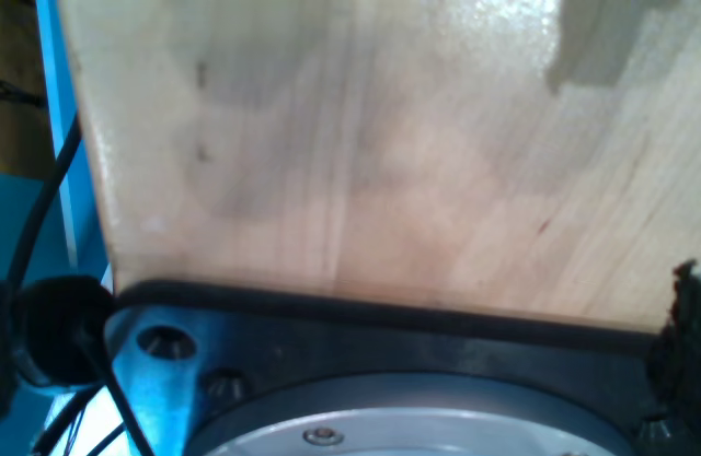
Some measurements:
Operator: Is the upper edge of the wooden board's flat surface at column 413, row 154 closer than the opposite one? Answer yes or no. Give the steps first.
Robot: Normal (right, down, forward): x=-0.02, y=0.68, z=-0.74
Result: Yes
